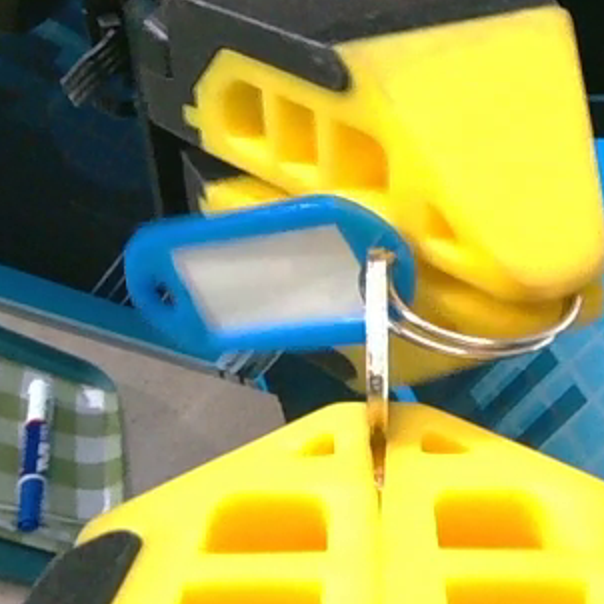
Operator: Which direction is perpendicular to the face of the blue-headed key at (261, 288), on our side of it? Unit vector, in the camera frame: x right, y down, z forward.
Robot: [-0.63, 0.49, -0.60]
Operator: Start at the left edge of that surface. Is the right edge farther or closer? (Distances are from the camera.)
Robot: Closer
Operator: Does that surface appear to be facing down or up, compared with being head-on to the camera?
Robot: Down
